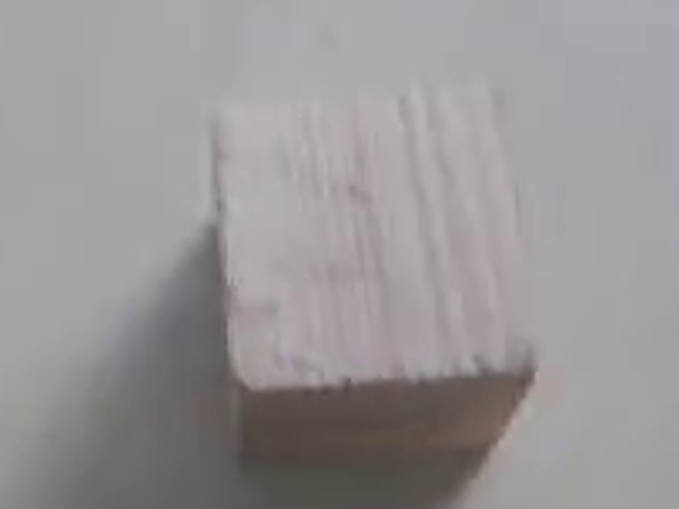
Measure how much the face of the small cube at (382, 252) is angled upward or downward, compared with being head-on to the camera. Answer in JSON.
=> {"direction": "up", "degrees": 22}
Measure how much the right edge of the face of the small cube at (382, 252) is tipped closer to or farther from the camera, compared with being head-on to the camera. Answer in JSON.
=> {"direction": "farther", "degrees": 5}
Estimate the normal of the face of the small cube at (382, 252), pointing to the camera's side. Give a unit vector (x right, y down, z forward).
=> (0.06, -0.37, -0.93)
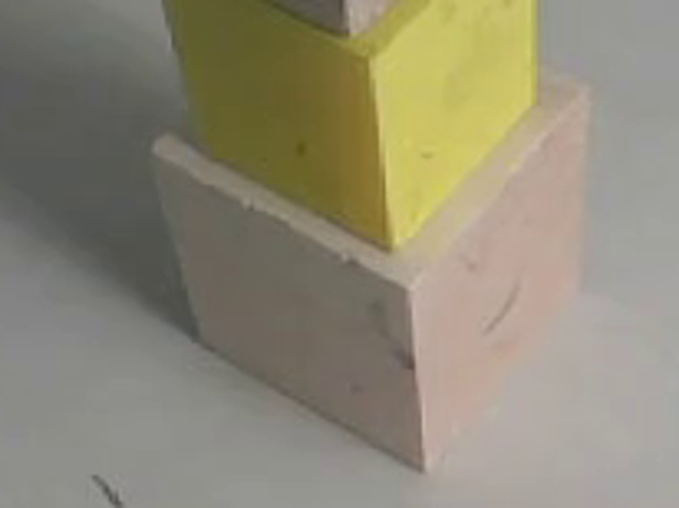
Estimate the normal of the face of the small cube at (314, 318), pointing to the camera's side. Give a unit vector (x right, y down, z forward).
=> (-0.61, 0.63, -0.48)
